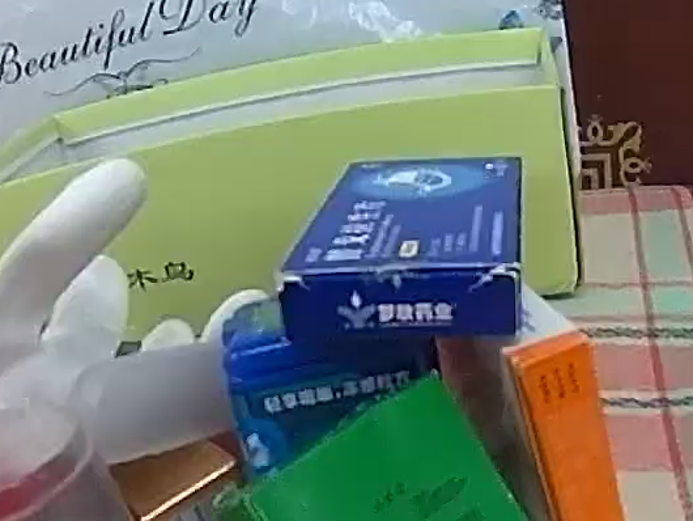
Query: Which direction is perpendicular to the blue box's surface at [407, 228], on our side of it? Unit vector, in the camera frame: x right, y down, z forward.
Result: (-0.12, -0.94, -0.32)
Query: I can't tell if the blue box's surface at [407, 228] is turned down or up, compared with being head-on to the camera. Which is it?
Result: Up.
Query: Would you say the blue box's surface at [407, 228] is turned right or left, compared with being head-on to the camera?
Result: Left.
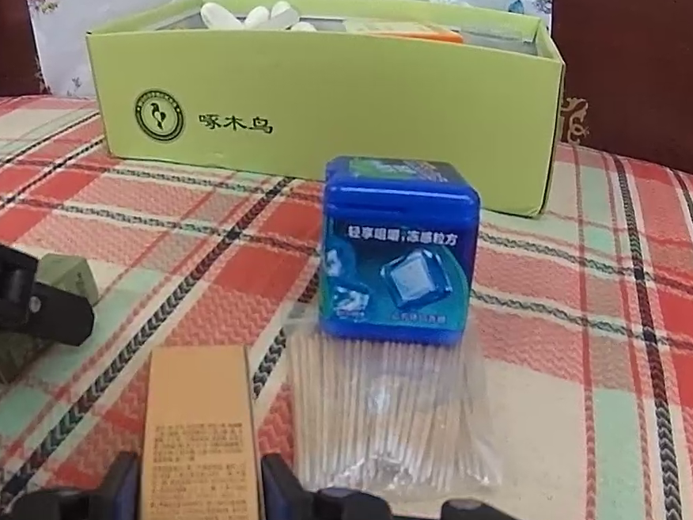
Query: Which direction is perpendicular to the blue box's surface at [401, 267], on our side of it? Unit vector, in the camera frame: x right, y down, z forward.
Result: (-0.01, 0.36, -0.93)
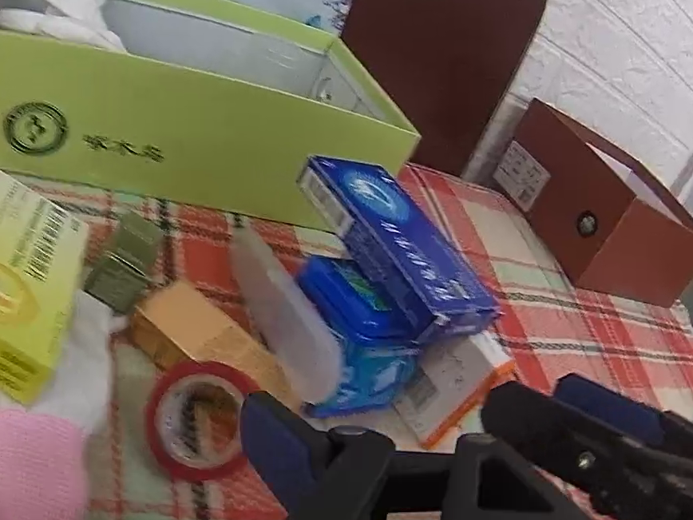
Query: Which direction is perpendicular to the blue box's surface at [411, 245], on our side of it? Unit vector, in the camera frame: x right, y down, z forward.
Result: (0.47, -0.73, -0.49)
